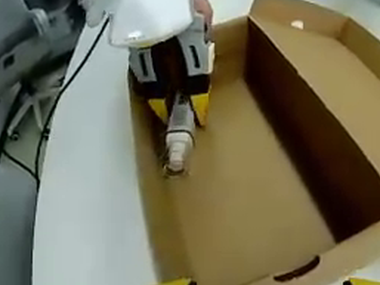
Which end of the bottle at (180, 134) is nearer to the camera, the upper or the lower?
lower
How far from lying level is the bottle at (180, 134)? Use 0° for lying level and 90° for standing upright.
10°
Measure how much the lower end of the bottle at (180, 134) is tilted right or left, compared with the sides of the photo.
left by 7°
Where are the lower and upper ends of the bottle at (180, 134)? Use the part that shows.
(175, 174) and (185, 94)
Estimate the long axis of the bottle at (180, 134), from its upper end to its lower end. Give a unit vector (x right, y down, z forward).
[-0.09, 0.86, -0.50]
